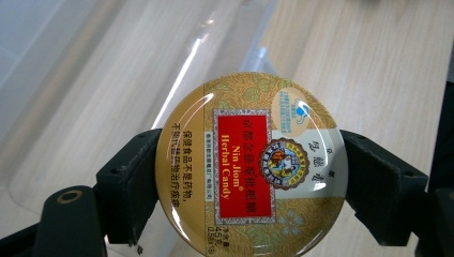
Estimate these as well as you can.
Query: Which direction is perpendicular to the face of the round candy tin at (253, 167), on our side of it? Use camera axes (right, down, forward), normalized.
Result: [0.01, -0.14, -0.99]
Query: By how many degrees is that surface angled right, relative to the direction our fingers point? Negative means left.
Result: 1
